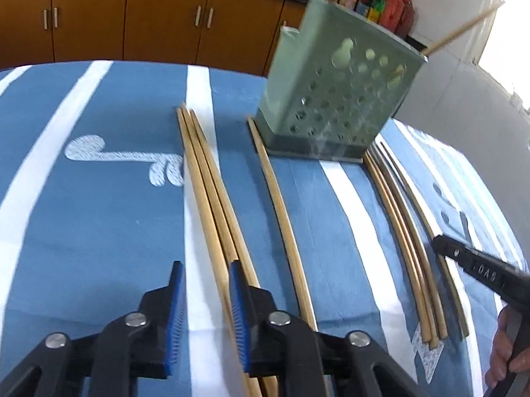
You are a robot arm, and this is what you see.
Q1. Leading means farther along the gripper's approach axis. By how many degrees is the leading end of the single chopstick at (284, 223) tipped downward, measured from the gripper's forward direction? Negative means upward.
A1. -37

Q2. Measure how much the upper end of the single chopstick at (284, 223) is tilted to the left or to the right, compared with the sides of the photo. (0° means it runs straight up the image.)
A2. 16 degrees to the left

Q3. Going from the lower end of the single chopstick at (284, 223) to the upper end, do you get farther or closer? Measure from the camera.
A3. farther

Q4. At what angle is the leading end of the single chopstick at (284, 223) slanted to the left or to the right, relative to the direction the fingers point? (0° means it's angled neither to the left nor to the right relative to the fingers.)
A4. 6 degrees to the left

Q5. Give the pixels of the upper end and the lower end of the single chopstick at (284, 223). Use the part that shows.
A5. (249, 117) and (310, 331)

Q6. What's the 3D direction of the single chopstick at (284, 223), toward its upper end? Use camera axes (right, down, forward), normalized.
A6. [-0.21, -0.77, 0.60]

